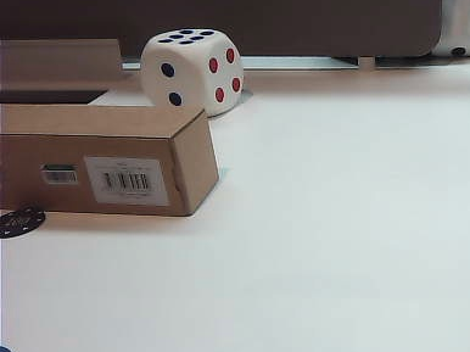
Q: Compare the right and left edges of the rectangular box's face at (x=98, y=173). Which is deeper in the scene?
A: The left edge.
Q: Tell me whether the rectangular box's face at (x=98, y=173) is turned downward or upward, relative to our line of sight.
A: Downward.
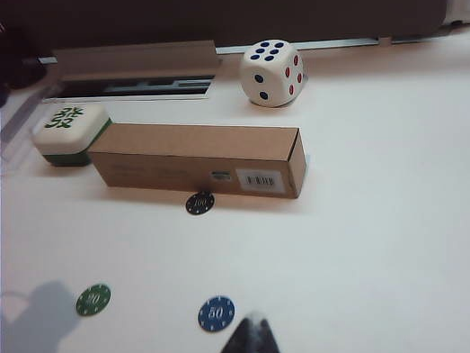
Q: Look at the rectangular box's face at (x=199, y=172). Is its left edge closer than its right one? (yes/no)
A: No.
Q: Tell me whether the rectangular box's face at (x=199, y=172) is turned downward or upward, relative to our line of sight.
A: Downward.
